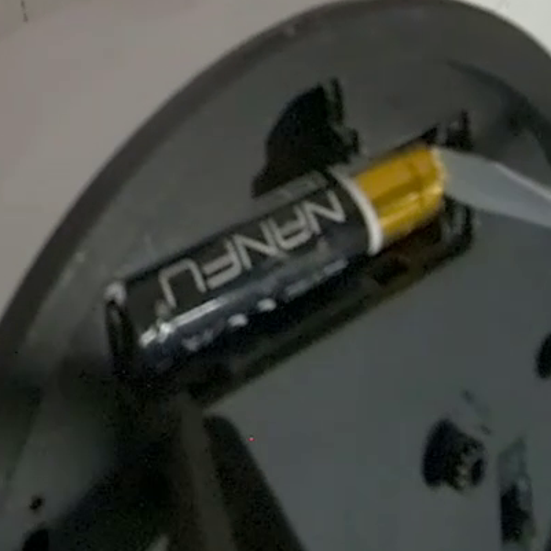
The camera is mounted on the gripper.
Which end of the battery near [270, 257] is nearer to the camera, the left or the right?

left

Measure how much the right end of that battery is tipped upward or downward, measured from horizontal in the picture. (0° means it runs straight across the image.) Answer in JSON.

{"direction": "up", "degrees": 29}

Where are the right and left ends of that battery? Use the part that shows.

[440, 161] and [109, 347]

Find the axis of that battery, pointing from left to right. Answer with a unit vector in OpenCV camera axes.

[0.64, -0.39, 0.66]

